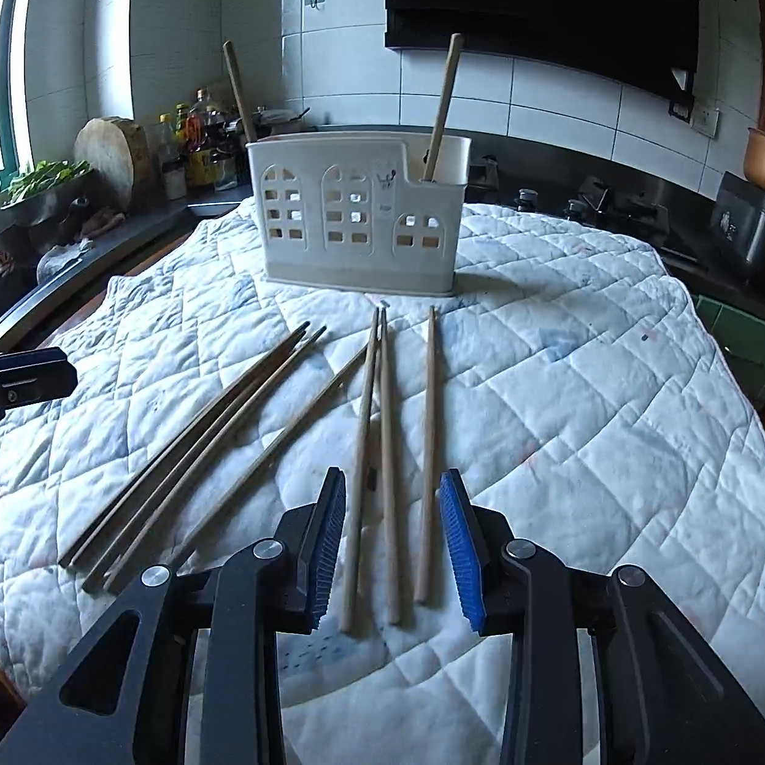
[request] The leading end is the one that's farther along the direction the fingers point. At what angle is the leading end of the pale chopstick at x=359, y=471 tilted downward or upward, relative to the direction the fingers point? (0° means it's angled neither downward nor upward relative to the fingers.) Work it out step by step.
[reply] Ends: upper x=376, y=308; lower x=345, y=633
Axis, lower to upper (right, down, forward): x=0.04, y=-0.68, z=0.73
Fingers: x=0.02, y=-0.25, z=0.97
Result: 29 degrees upward.
